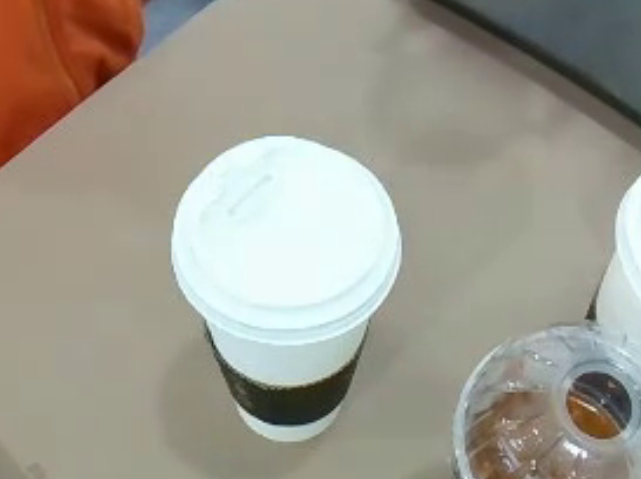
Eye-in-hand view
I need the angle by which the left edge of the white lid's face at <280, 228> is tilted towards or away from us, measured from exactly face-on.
Towards us by 1°.
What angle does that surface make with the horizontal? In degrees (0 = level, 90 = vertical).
4°.
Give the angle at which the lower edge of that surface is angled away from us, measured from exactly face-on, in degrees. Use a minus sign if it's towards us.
-30
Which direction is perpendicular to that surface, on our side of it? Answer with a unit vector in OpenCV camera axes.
(0.06, -0.49, -0.87)
